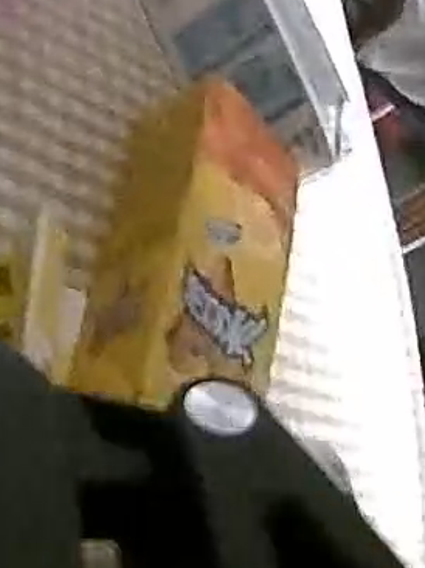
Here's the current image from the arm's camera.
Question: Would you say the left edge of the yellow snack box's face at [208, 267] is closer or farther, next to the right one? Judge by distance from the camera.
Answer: Closer

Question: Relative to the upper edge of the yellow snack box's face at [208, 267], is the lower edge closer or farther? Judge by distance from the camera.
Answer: Closer

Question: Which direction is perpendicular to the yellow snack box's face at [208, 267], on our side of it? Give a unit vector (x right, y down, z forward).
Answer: [0.80, -0.28, -0.53]

